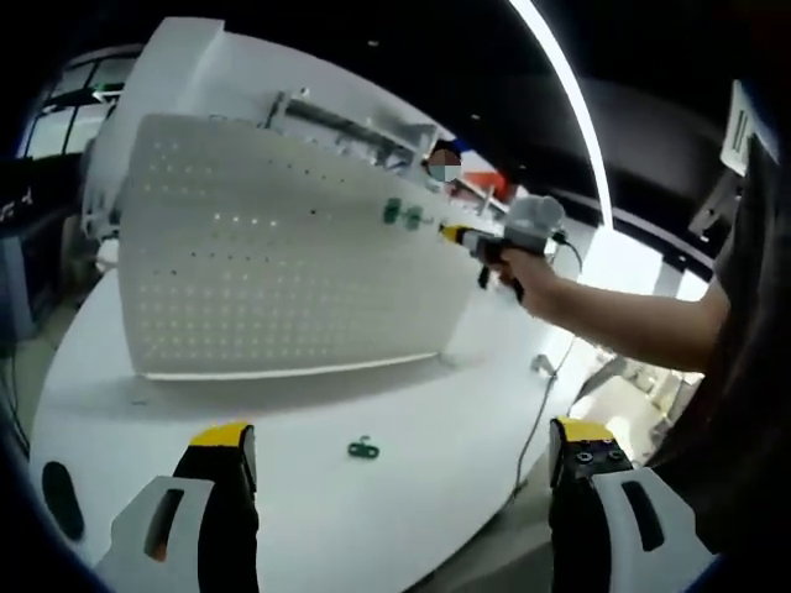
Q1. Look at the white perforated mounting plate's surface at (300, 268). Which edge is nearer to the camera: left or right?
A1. The left edge.

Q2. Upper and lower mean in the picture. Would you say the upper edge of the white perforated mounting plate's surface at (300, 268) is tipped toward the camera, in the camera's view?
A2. Yes.

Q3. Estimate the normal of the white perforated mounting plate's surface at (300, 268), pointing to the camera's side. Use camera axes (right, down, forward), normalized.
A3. x=0.58, y=0.43, z=-0.69

